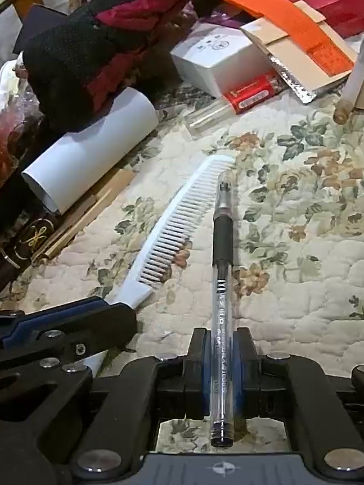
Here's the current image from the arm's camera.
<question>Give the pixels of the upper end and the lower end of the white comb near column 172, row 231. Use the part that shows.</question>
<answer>column 224, row 152 and column 122, row 312</answer>
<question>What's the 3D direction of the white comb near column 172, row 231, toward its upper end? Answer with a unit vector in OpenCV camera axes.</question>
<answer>(0.47, -0.77, 0.43)</answer>
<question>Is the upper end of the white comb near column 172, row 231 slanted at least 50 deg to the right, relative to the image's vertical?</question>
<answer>no</answer>
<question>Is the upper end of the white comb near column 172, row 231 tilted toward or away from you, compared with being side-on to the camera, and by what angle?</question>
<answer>away by 28 deg</answer>
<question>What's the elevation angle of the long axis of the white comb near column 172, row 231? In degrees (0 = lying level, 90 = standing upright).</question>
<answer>3 deg</answer>
